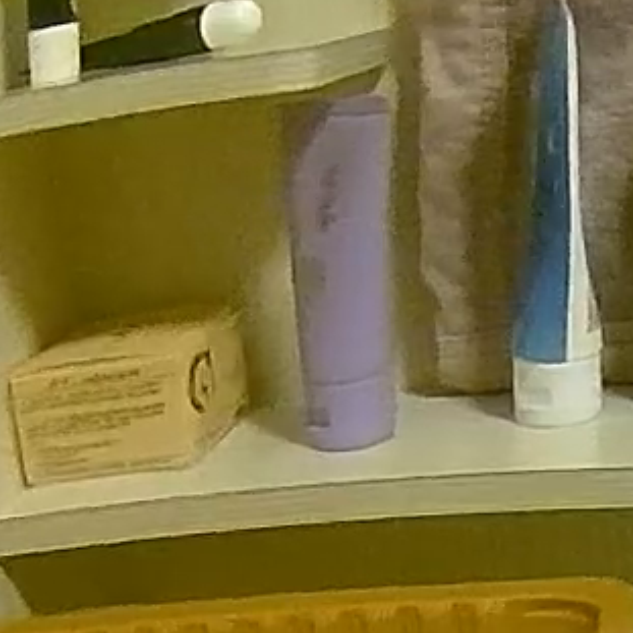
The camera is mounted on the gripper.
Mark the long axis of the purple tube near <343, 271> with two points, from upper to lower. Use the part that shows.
<339, 94> and <353, 448>
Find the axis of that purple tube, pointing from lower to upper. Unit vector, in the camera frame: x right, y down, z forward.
(-0.09, -0.98, -0.16)
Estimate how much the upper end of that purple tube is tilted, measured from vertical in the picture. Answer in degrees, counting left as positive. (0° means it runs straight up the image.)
2
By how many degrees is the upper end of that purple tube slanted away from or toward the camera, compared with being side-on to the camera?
8 deg toward
